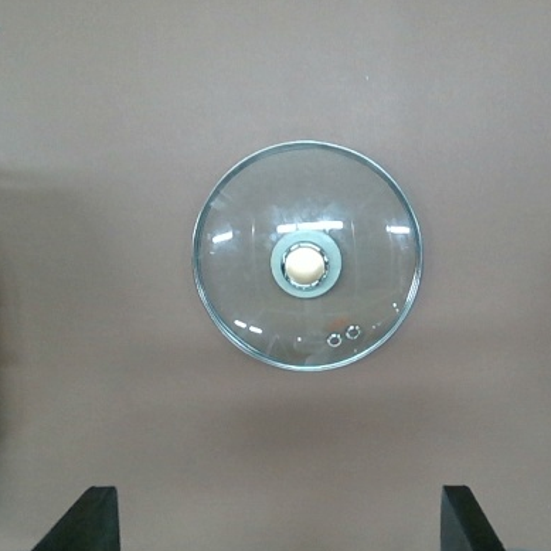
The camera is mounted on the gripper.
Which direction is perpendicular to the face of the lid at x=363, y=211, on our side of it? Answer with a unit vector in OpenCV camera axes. (-0.10, 0.12, -0.99)
